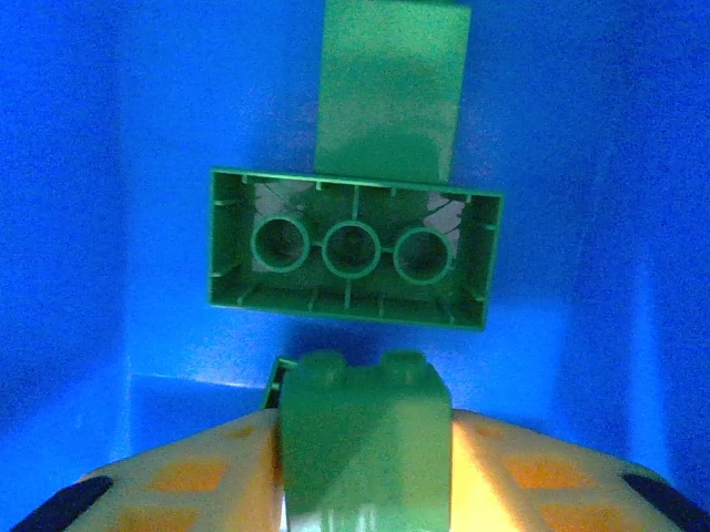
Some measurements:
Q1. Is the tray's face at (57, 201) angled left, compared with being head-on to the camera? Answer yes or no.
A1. No.

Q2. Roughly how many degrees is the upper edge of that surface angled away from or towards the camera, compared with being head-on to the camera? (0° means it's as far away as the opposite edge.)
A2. Towards the camera by 4 degrees.

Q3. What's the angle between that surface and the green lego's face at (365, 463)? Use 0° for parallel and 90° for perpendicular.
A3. 80 degrees.

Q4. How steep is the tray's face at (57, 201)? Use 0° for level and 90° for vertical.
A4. 82 degrees.

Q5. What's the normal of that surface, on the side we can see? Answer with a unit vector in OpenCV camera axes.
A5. (0.98, 0.10, -0.14)

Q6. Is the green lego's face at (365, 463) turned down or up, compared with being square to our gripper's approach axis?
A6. Up.

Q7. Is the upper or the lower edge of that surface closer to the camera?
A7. The upper edge.

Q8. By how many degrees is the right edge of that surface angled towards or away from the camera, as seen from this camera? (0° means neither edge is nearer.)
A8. Away from the camera by 3 degrees.

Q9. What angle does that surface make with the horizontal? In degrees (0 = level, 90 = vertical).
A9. 6 degrees.

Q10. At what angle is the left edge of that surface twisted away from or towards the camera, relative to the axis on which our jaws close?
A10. Towards the camera by 2 degrees.

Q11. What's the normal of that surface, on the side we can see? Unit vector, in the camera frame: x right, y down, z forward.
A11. (0.02, 0.12, -0.99)

